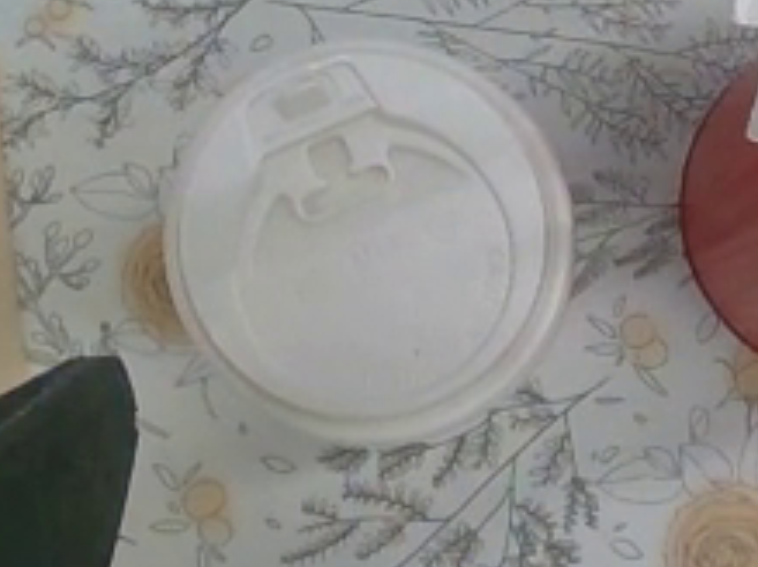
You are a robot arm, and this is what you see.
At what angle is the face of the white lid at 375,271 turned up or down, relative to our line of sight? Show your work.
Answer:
Normal (right, down, forward): [-0.05, 0.01, -1.00]
Result: 0°.
